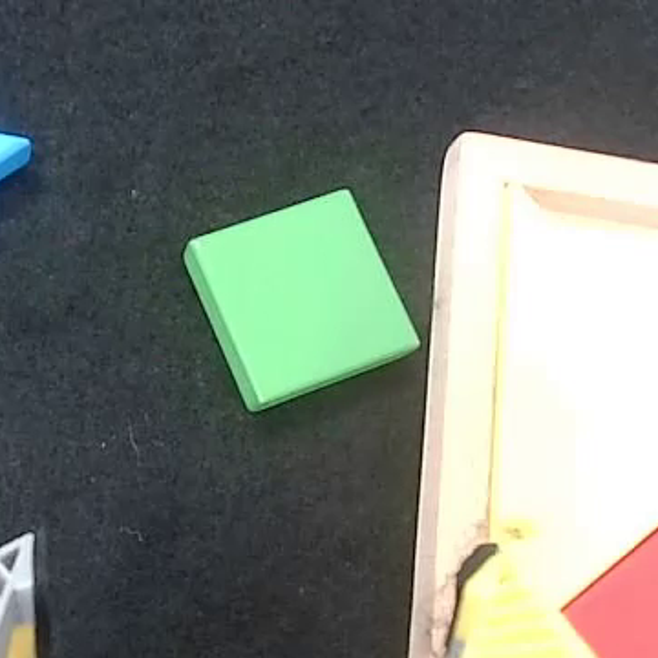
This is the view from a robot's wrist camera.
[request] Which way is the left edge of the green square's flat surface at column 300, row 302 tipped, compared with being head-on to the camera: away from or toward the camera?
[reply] Toward
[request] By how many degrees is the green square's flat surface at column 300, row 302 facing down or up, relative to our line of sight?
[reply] 21 degrees up
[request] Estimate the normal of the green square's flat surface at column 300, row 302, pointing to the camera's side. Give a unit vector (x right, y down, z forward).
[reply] [0.34, -0.31, -0.89]
